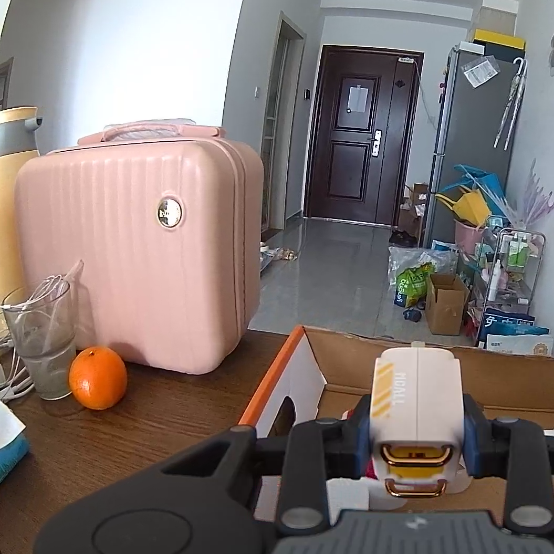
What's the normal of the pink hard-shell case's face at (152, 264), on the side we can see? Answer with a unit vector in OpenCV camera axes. [-0.25, 0.34, -0.91]
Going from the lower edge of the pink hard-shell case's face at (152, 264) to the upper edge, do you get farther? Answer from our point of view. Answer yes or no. No
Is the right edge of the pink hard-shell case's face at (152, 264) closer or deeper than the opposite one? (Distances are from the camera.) Closer
